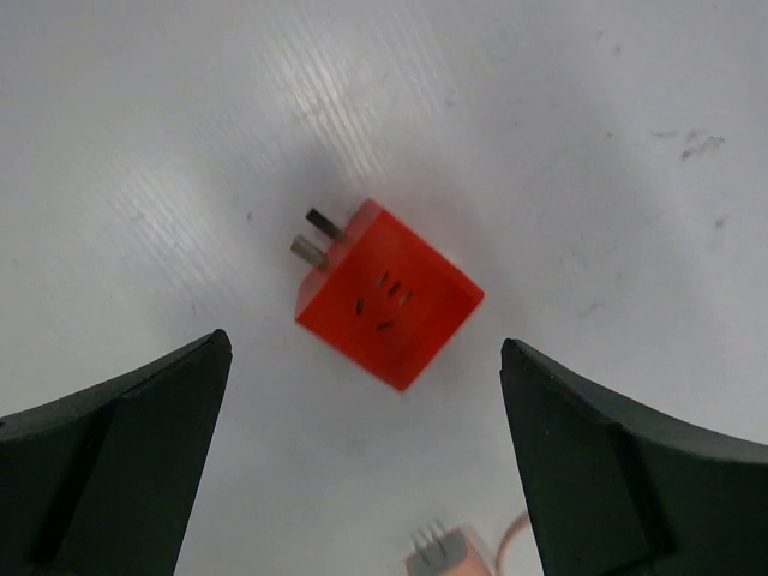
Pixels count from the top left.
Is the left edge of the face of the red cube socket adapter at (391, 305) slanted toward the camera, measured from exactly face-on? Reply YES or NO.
YES
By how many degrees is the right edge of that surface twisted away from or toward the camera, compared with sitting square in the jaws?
8 degrees away
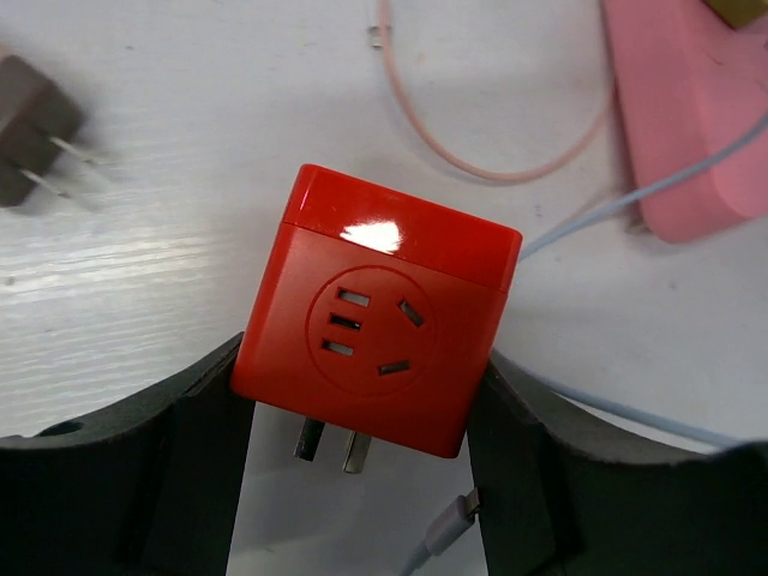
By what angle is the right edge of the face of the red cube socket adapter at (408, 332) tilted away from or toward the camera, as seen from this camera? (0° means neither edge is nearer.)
6 degrees away
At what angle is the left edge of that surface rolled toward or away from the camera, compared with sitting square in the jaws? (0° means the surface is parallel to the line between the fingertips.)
3 degrees toward
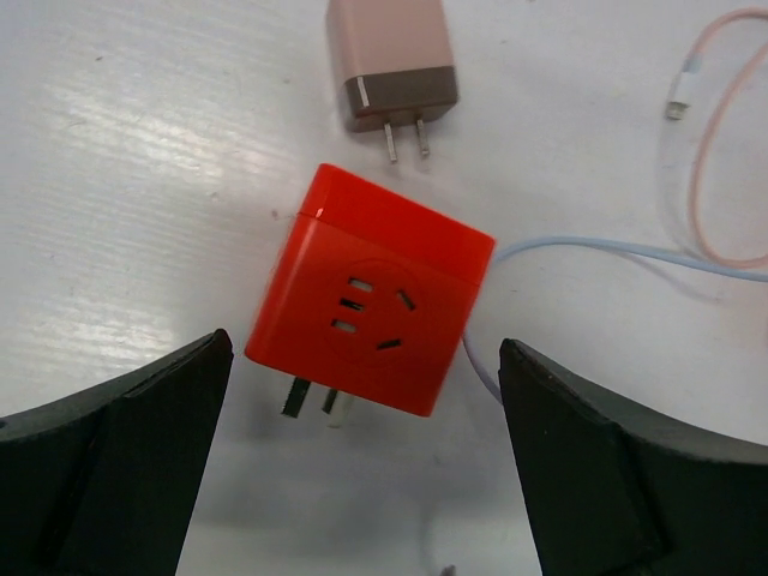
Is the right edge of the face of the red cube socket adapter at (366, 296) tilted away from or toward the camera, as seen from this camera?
away
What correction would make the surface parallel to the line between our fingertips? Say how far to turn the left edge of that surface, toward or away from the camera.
turn it 15 degrees away from the camera
